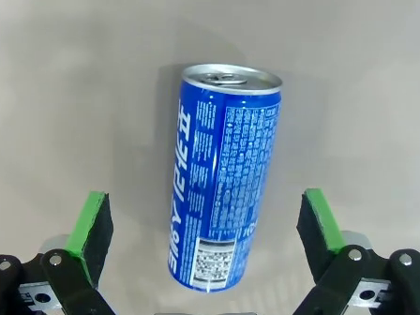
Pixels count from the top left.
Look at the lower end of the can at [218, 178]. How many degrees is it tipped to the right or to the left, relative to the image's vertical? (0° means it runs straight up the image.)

8 degrees to the left.

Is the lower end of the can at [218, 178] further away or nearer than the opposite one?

Further away.

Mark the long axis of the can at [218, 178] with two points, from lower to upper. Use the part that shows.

[200, 290] and [233, 65]

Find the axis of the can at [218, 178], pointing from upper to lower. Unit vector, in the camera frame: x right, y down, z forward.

x=-0.11, y=0.89, z=0.44

